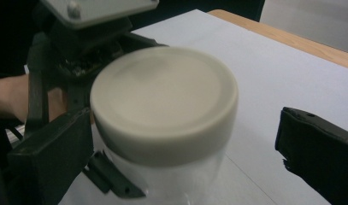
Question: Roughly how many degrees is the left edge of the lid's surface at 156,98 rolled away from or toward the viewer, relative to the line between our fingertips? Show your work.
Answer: Normal (right, down, forward): (0.02, -0.68, -0.74)
Line between the fingertips: (1.00, 0.01, 0.05)
Result: 1° away from the viewer

